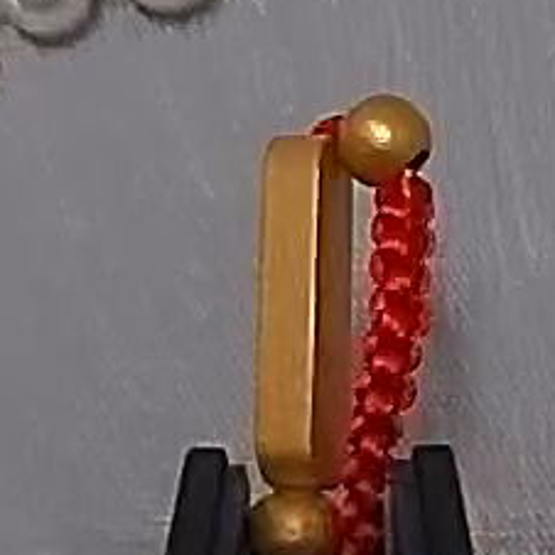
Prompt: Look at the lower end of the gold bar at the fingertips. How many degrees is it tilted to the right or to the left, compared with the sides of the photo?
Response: to the left by 2 deg

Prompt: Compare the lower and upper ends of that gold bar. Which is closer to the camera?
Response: the lower end

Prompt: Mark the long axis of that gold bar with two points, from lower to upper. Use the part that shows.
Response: (297, 488) and (309, 133)

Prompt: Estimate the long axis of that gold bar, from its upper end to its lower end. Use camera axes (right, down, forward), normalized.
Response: (-0.04, 0.95, -0.29)

